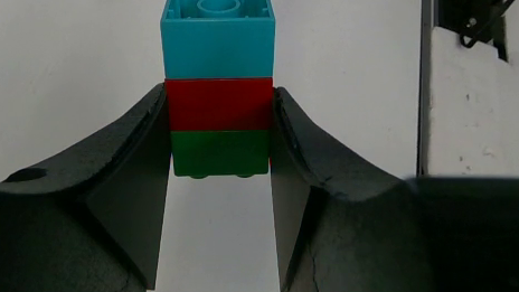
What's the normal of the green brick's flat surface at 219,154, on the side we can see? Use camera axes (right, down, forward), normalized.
x=0.04, y=0.67, z=-0.74
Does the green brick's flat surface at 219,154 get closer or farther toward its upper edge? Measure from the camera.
closer
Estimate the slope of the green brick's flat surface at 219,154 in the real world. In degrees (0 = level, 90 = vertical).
58°
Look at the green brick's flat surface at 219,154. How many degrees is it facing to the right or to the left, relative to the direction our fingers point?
right by 1°
